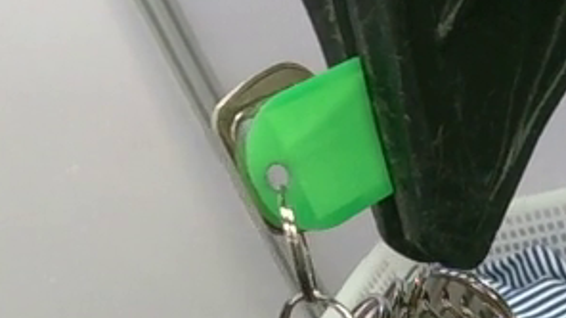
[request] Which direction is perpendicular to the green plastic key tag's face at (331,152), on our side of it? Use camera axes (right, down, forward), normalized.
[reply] (0.52, -0.12, -0.85)
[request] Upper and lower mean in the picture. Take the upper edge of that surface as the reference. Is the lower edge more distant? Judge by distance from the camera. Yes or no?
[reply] no
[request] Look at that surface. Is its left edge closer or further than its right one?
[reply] closer
